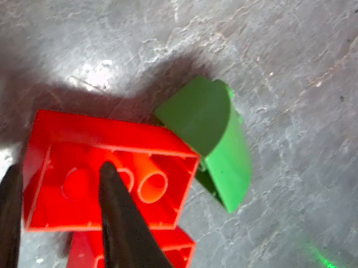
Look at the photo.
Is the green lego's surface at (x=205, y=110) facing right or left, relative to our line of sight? Left.
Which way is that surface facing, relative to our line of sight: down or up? Up.
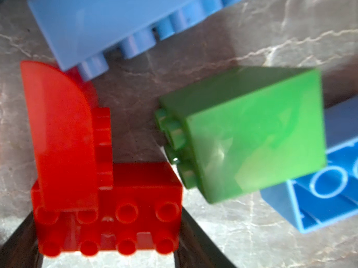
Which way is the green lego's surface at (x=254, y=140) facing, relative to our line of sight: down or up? Down.
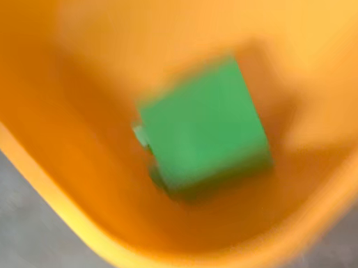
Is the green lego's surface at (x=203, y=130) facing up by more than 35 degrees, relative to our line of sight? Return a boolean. False
